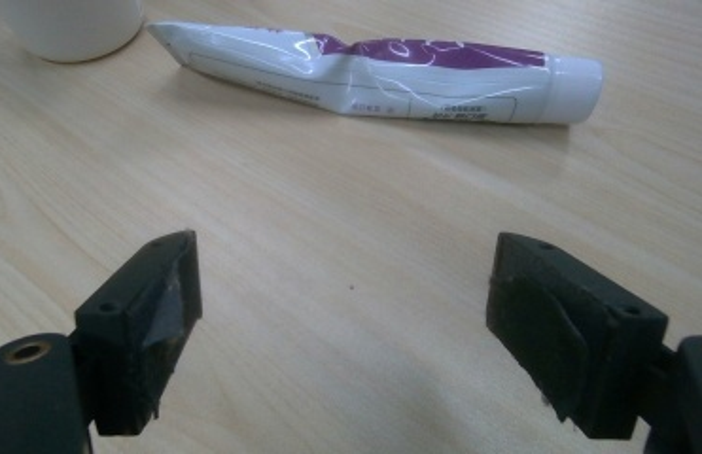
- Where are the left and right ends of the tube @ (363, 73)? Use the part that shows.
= (149, 47) and (596, 102)
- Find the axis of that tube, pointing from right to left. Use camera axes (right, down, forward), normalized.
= (-0.99, -0.16, -0.01)
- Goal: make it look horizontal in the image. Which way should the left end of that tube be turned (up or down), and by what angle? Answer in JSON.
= {"turn": "down", "degrees": 7}
